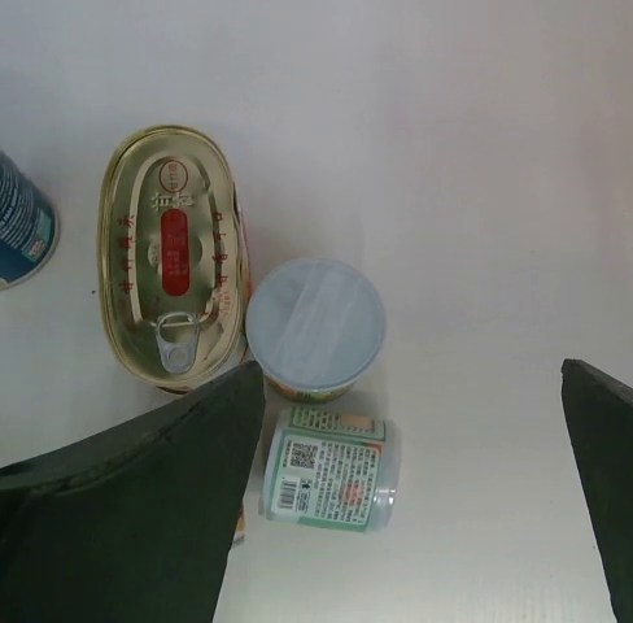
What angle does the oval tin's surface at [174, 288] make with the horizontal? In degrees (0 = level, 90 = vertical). 1 deg
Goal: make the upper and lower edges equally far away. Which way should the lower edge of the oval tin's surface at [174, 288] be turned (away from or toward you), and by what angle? turn it away from me by 19 deg
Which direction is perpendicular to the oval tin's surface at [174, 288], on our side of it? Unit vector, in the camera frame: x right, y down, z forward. x=0.05, y=-0.28, z=-0.96
